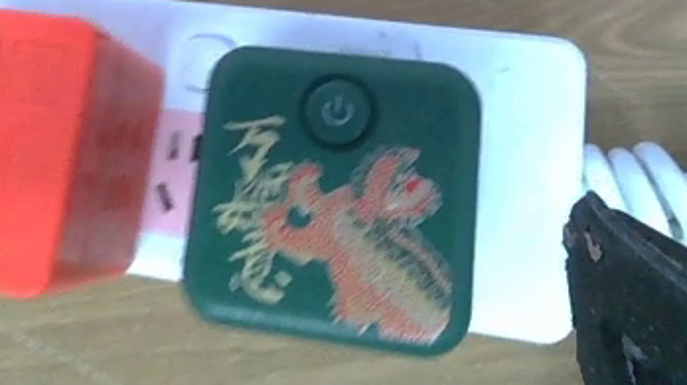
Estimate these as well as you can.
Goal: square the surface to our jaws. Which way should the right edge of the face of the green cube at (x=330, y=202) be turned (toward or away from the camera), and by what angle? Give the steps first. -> Normal (right, down, forward): [-0.03, -0.03, -1.00]
Line between the fingertips: [0.99, -0.02, 0.12]
Result: Turn it 9° away from the camera.
